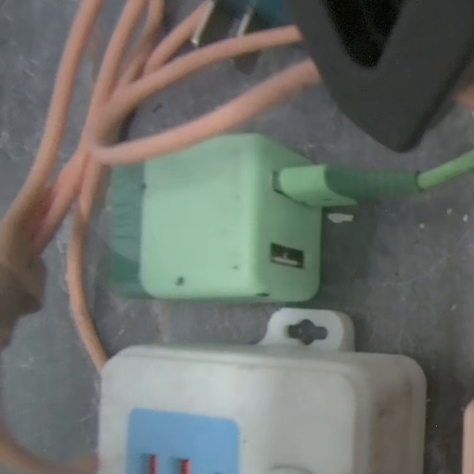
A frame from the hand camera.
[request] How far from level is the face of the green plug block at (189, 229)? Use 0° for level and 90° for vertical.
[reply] 2 degrees
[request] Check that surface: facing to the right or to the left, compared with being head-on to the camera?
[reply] Left
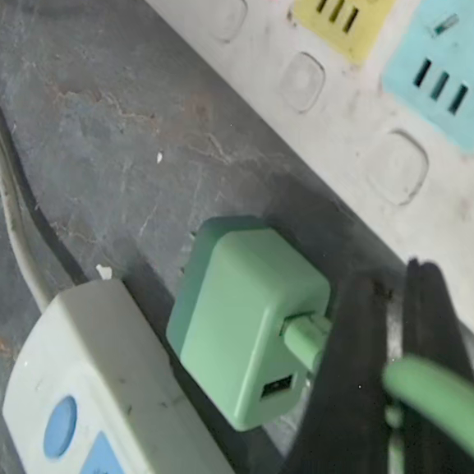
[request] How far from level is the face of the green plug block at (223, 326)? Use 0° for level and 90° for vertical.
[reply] 4 degrees
